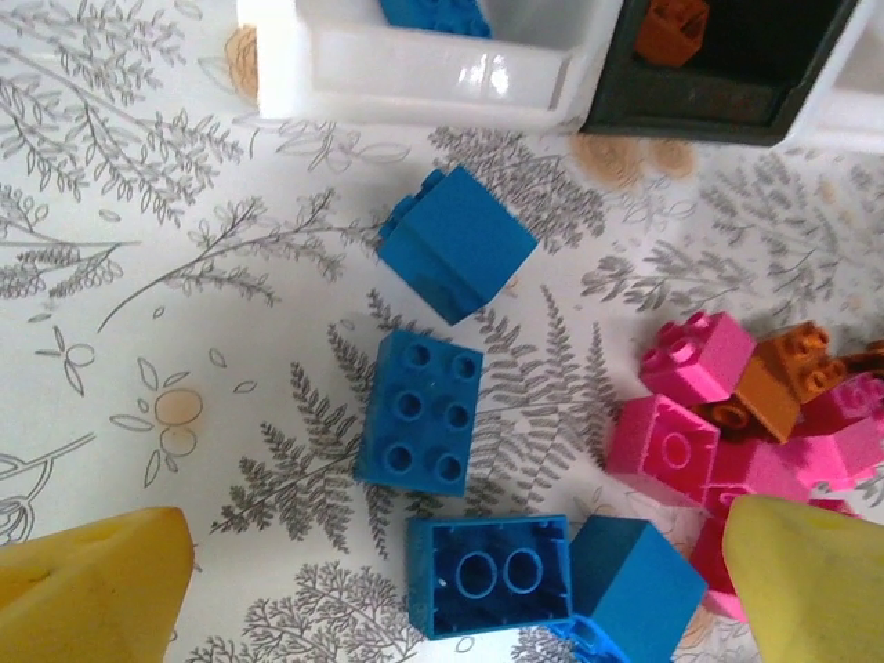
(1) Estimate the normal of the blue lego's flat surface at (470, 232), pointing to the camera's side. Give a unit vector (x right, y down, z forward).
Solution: (0.36, -0.24, -0.90)
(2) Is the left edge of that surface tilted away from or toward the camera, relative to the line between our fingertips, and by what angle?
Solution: 23 deg toward the camera
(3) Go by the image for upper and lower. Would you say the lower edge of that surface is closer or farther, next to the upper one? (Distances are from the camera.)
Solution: Closer
